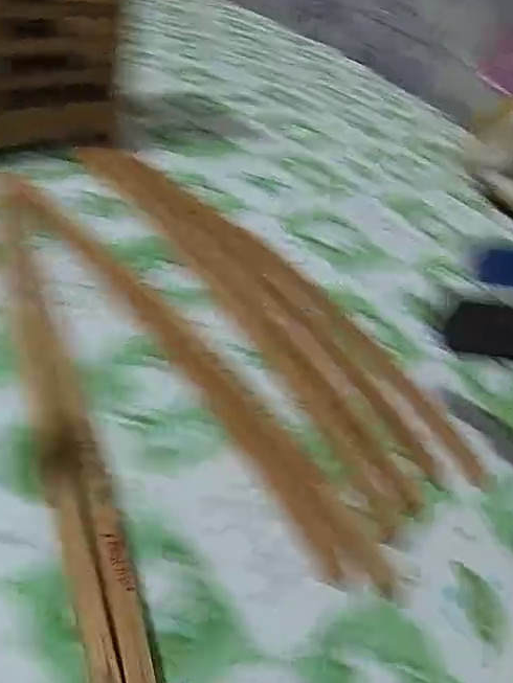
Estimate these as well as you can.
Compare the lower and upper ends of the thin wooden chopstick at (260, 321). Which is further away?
the upper end
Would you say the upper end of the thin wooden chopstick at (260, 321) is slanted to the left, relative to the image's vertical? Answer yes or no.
yes
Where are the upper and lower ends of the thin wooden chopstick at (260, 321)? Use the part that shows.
(87, 143) and (403, 524)
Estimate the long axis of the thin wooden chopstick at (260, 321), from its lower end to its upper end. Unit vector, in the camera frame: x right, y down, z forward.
x=-0.52, y=-0.64, z=0.56
